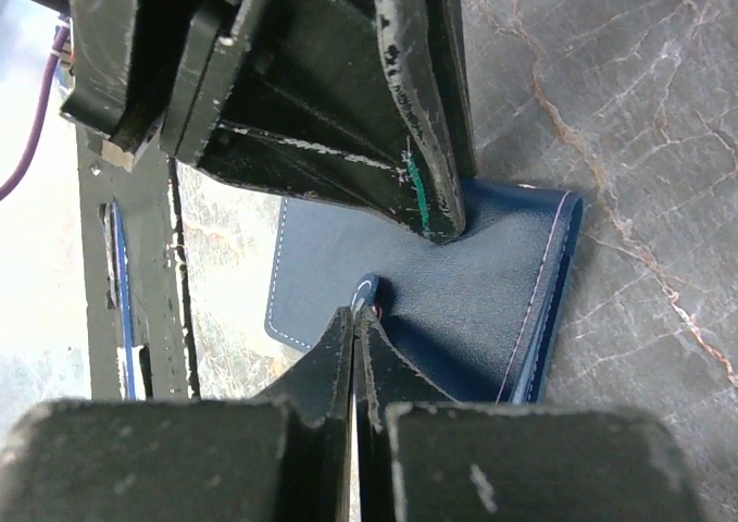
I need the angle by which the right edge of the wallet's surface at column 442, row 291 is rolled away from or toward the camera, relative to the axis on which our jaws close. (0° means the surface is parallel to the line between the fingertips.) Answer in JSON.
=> {"direction": "toward", "degrees": 36}
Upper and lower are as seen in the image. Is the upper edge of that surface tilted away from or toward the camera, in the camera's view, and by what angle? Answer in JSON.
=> {"direction": "away", "degrees": 3}
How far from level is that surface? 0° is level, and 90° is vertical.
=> 3 degrees
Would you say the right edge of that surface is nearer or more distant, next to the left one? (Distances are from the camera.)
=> nearer
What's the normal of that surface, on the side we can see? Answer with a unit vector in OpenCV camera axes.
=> [-0.57, -0.10, -0.82]
